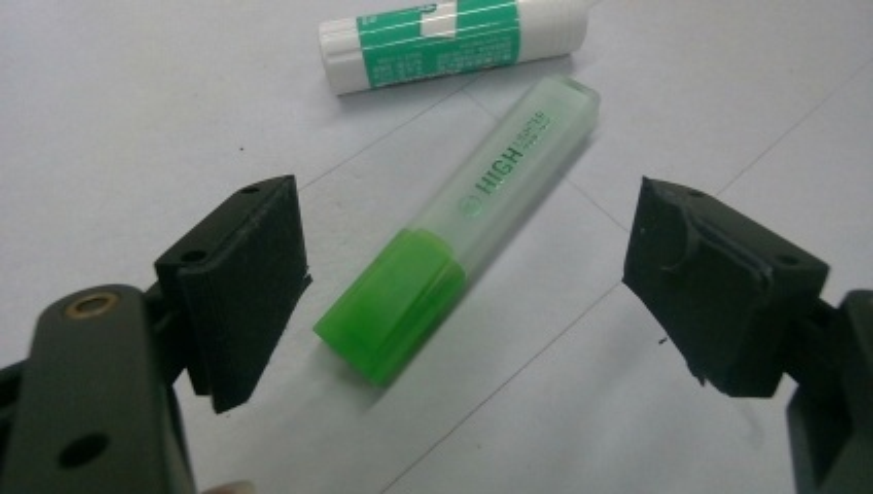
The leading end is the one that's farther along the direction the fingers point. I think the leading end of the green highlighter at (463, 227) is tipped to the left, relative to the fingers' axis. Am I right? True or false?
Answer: False
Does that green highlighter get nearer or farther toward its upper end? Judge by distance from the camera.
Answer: Farther
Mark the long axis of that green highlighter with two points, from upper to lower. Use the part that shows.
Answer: (586, 85) and (346, 362)
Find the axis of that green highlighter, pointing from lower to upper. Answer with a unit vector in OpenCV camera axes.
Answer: [0.62, -0.71, 0.32]
